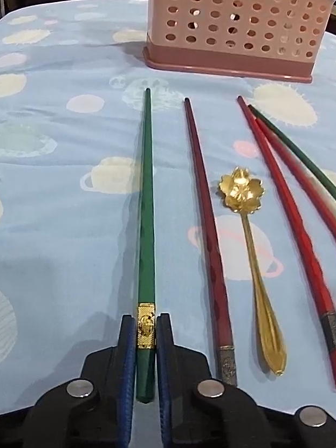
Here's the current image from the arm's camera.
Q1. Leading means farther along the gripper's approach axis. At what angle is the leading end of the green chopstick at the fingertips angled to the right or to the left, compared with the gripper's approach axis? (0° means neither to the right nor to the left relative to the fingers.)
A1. Right by 1 deg.

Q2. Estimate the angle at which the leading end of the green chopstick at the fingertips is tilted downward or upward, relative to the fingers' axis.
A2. Up by 33 deg.

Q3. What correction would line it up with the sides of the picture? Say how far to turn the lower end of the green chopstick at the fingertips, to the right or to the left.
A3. 0 deg.

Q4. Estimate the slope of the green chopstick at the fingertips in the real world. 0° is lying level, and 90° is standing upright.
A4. 6 deg.

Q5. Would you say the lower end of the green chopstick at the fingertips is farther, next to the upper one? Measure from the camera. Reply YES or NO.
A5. NO

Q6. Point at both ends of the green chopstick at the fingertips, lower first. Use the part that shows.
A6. (146, 402) and (146, 88)

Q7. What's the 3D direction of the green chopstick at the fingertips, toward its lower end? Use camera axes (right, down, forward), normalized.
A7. (0.04, 0.72, -0.69)

